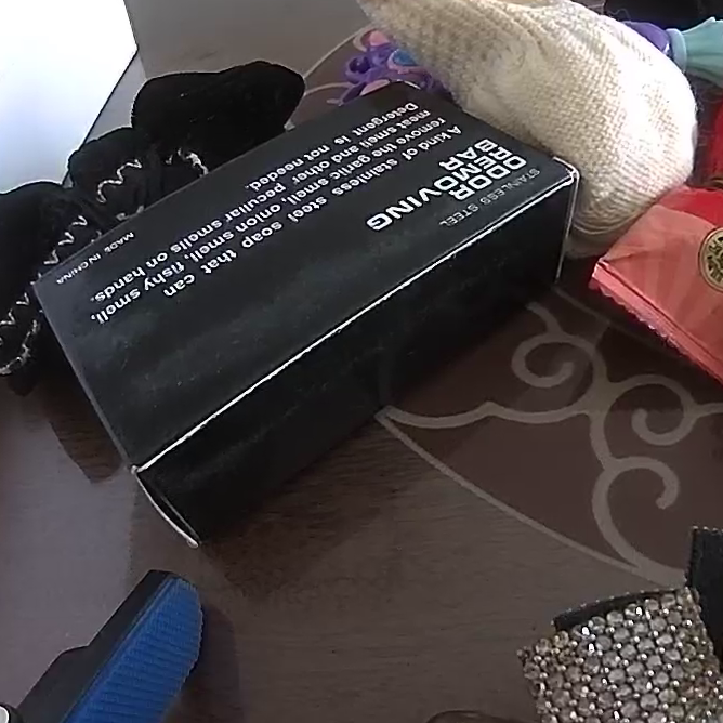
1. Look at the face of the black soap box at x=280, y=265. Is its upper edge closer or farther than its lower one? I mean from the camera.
farther
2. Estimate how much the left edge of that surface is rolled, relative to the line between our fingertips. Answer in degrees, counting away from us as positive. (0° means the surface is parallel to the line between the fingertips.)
0
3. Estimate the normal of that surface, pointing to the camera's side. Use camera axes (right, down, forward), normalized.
(-0.13, -0.60, -0.79)
